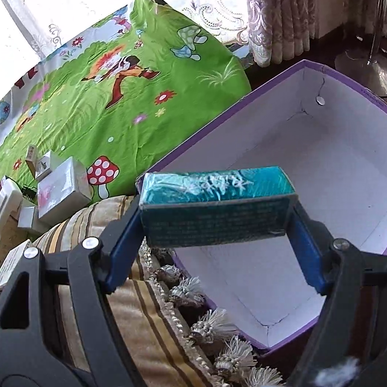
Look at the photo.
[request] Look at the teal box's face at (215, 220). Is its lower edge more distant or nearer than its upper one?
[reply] More distant.
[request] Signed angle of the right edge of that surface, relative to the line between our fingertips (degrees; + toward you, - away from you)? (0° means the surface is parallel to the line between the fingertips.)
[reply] -8
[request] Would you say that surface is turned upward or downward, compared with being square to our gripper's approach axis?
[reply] Downward.
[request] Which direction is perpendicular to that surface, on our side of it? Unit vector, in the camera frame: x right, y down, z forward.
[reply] [0.05, 0.60, -0.80]
